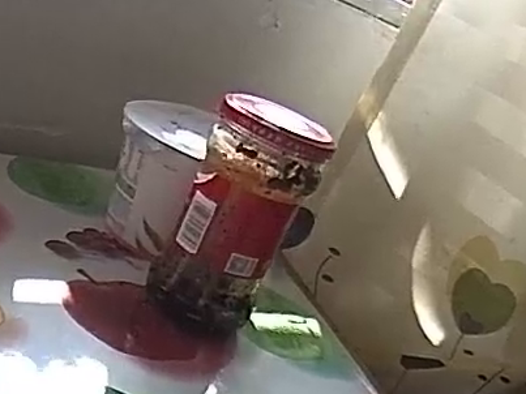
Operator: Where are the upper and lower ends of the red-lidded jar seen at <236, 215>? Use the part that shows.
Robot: <289, 109> and <184, 323>
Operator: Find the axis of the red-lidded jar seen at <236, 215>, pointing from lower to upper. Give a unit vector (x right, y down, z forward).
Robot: (0.43, -0.86, -0.28)
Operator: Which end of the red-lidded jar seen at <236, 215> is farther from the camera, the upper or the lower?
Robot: the lower end
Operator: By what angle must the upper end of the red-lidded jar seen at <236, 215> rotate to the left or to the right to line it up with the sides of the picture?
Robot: turn it to the left by 26°
